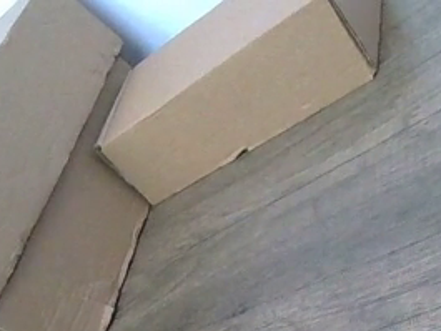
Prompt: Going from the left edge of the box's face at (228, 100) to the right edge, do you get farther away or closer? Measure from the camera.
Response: Closer.

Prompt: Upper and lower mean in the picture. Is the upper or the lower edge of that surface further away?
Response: The lower edge.

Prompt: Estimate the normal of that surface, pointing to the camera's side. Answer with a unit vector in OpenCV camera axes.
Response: [-0.22, 0.57, -0.79]

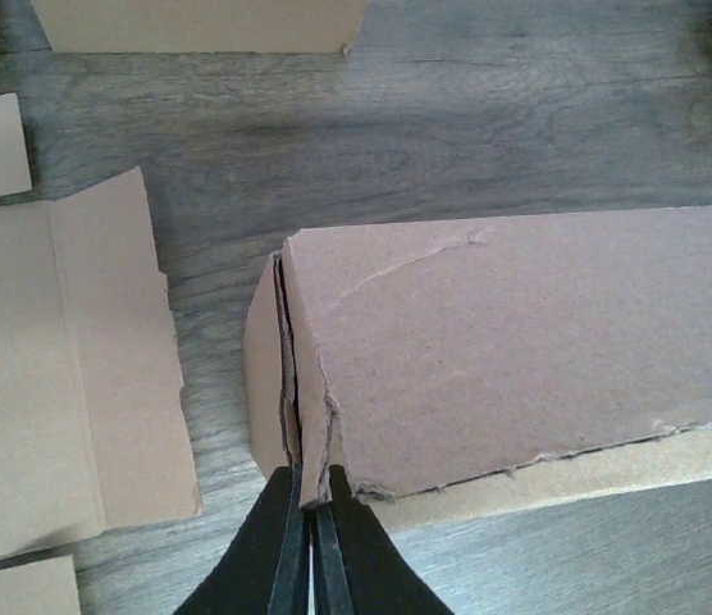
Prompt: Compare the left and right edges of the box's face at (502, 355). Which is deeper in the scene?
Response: The right edge.

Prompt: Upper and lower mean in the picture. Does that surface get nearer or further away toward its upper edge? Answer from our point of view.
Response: Further away.

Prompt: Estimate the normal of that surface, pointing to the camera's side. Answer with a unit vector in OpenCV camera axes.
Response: [0.25, -0.48, -0.84]

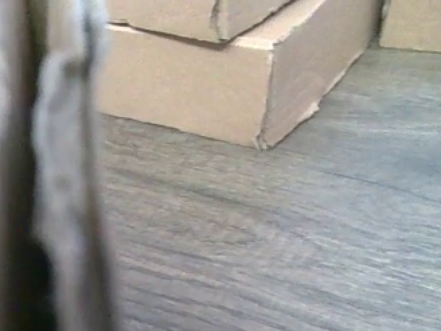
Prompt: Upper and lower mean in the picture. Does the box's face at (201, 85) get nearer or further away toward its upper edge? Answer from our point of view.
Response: Nearer.

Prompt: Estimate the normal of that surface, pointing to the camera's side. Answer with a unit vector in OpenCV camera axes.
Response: [-0.46, 0.51, -0.72]

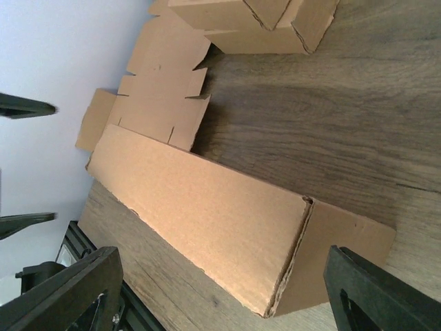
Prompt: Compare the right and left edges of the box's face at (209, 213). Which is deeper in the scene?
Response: The left edge.

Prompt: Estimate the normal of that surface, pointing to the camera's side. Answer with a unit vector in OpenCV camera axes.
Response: [-0.64, -0.31, -0.70]

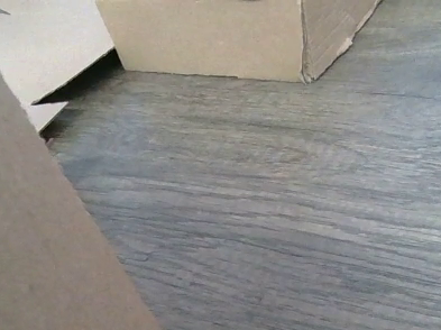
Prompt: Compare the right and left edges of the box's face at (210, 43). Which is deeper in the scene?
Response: The left edge.

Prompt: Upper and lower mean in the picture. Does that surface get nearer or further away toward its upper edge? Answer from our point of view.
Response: Nearer.

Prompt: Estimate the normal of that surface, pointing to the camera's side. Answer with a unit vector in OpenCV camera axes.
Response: [-0.50, 0.64, -0.58]

